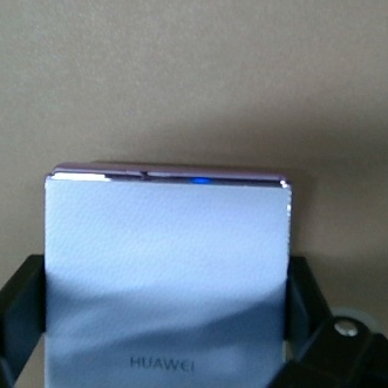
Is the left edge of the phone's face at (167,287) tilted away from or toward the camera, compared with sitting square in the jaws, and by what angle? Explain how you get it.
Normal (right, down, forward): (-0.04, 0.23, -0.97)
Line between the fingertips: (1.00, -0.01, -0.01)
Result: away by 2°
